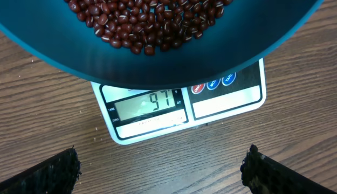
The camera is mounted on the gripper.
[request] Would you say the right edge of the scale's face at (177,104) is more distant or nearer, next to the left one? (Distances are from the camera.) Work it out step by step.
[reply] Normal (right, down, forward): x=0.10, y=0.23, z=-0.97
Result: more distant
